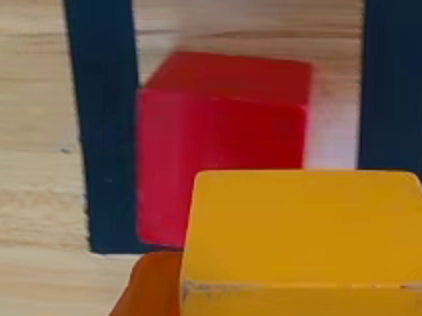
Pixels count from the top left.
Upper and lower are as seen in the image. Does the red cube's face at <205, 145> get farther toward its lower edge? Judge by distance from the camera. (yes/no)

Yes

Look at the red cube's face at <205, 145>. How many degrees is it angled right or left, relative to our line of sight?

10 deg left

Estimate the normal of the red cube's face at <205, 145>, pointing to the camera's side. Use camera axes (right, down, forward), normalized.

[-0.16, 0.31, -0.94]

